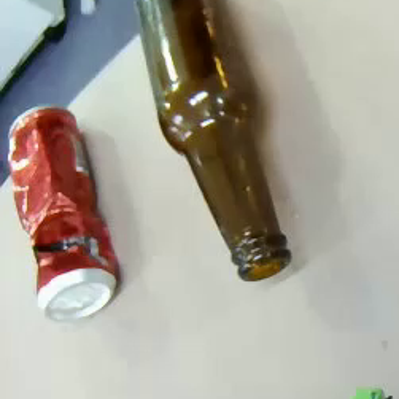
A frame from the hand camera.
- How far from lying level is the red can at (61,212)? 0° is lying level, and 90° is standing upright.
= 7 degrees
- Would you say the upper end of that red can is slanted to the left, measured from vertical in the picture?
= yes
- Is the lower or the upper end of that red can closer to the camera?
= lower
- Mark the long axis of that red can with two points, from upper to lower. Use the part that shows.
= (36,108) and (94,313)
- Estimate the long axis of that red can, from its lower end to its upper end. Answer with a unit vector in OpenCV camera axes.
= [-0.37, -0.85, 0.37]
